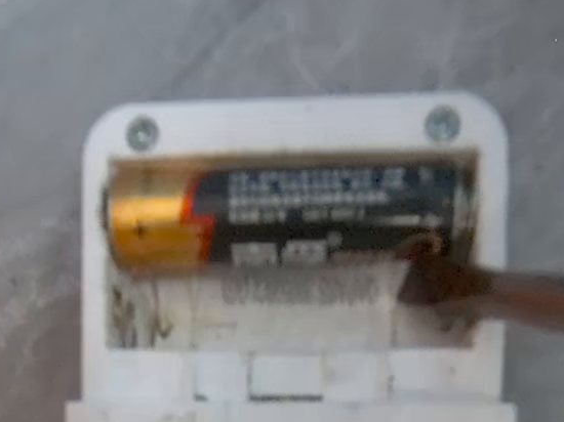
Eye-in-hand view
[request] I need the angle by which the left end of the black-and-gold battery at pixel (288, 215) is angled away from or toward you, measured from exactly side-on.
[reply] away by 3°
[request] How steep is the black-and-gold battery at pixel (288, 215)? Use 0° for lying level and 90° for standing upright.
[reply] 11°
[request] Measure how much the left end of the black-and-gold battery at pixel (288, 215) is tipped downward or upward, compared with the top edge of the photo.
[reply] down by 2°
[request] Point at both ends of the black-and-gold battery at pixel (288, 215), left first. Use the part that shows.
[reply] (104, 223) and (474, 207)
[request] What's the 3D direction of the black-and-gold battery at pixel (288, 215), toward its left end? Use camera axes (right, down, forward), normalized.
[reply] (-1.00, 0.04, 0.06)
